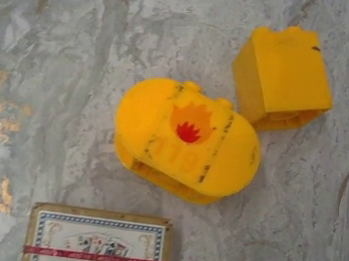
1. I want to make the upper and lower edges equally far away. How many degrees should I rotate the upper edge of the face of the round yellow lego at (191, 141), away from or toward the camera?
Turn it 14 degrees toward the camera
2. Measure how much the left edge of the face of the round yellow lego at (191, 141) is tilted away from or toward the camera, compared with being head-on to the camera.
12 degrees toward the camera
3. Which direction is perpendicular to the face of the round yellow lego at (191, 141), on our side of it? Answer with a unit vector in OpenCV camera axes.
(0.17, -0.27, -0.95)
